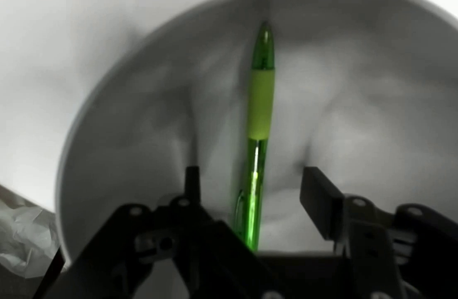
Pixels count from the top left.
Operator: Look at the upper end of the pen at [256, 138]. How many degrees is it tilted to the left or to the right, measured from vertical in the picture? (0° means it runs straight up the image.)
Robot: 6 deg to the right
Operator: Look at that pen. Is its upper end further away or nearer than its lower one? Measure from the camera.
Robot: nearer
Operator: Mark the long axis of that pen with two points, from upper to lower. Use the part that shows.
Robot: [268, 21] and [245, 249]
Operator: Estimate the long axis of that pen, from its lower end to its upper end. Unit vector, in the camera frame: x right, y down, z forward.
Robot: [0.05, -0.92, -0.39]
